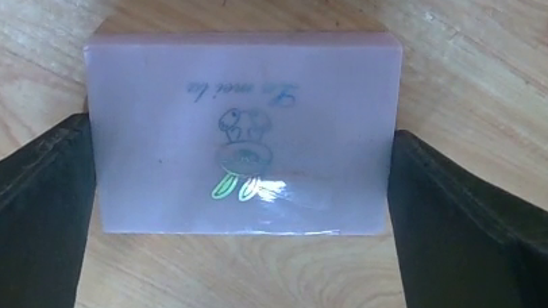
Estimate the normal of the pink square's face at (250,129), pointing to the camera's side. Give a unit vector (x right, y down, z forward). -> x=0.05, y=0.43, z=-0.90
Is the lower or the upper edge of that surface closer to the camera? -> Upper.
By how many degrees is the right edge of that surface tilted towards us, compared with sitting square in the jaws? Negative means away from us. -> -1
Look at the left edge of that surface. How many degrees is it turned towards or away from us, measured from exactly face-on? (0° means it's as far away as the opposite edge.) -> 1° towards.
